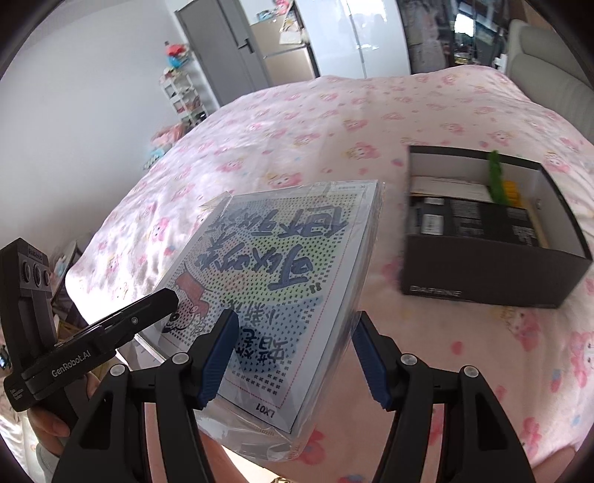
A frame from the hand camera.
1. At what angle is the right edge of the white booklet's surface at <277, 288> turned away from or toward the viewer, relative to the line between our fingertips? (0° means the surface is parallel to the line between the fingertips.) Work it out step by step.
Normal (right, down, forward): [-0.36, -0.63, -0.69]
Line between the fingertips: [1.00, 0.00, 0.02]
Result: Toward by 22°
